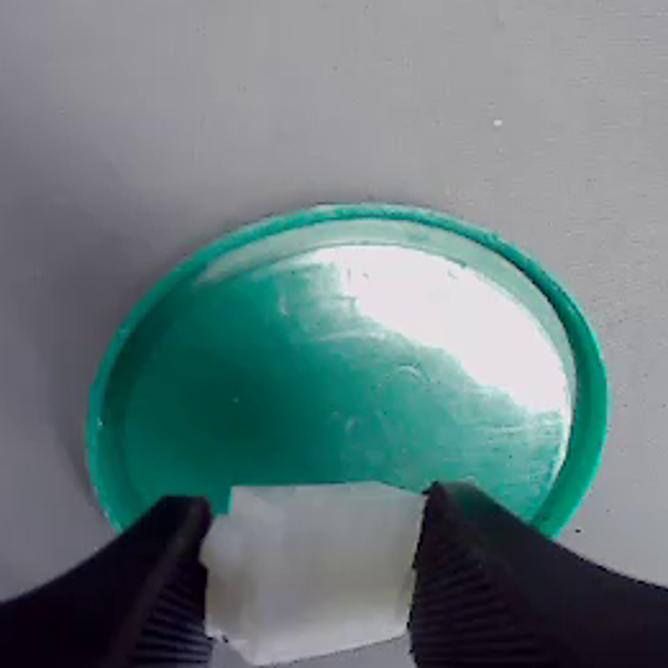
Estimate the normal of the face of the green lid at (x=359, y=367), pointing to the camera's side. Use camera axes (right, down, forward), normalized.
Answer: x=0.06, y=0.25, z=-0.97
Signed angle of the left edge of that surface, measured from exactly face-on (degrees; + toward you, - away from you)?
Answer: 6
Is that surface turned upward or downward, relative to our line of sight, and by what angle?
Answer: Downward by 17 degrees
